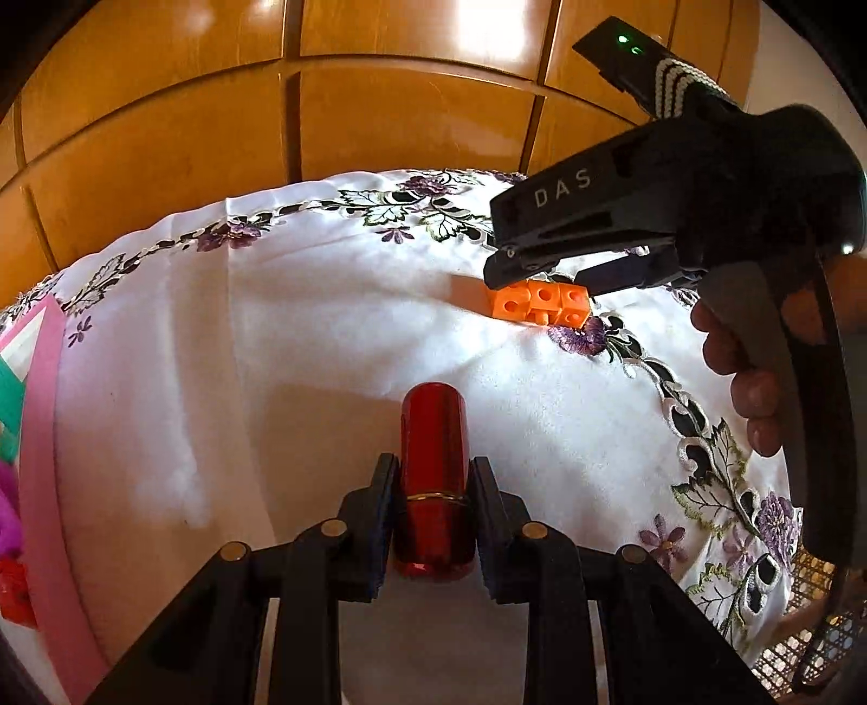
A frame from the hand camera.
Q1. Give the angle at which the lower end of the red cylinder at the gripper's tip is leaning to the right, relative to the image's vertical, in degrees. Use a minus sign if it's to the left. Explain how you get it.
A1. Ends: lower (432,580); upper (435,382)
Result: -1

